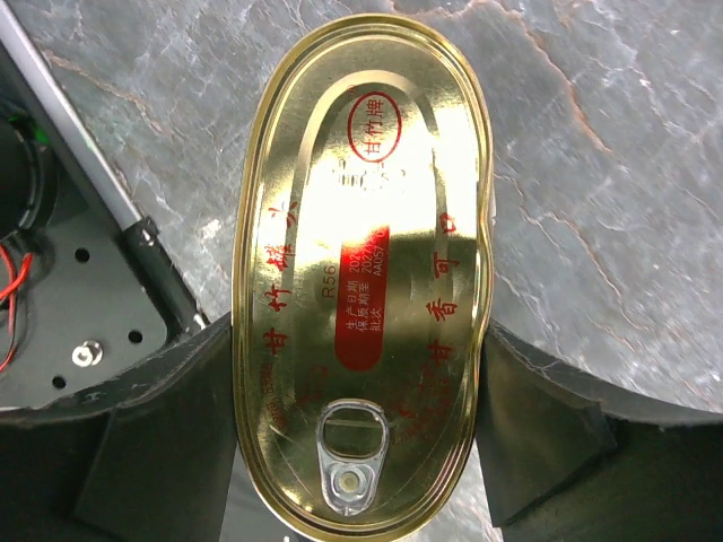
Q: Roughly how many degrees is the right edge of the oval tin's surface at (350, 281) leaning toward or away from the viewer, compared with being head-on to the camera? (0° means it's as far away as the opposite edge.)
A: toward the viewer by 5 degrees
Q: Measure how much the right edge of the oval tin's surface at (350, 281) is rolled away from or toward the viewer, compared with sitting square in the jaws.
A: toward the viewer by 4 degrees
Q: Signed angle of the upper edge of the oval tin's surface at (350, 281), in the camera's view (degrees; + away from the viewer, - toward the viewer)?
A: 2
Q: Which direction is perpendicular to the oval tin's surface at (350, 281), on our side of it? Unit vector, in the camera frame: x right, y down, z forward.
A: x=-0.06, y=-0.05, z=-1.00
